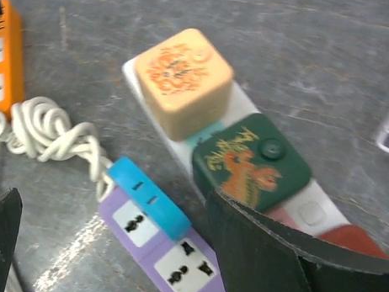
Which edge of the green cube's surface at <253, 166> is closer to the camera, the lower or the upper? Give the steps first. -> Normal (right, down, forward): [-0.01, -0.37, -0.93]
Result: The lower edge.
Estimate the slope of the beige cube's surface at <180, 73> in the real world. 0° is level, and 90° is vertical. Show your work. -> Normal (right, down, forward): [0.00, -0.36, -0.93]
Up: [0.01, -0.37, -0.93]
Result: 1°.
